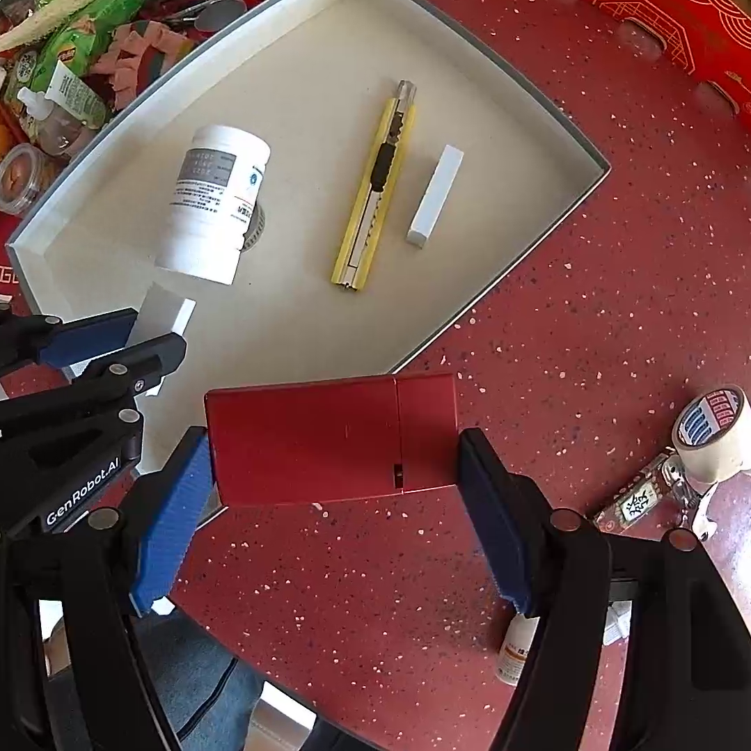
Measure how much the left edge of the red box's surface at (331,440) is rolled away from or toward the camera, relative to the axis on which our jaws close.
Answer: toward by 1 degree
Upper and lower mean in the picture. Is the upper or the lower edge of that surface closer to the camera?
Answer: upper
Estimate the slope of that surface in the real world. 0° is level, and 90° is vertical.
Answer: 7 degrees
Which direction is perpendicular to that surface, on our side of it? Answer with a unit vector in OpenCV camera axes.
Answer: (0.11, 0.08, -0.99)
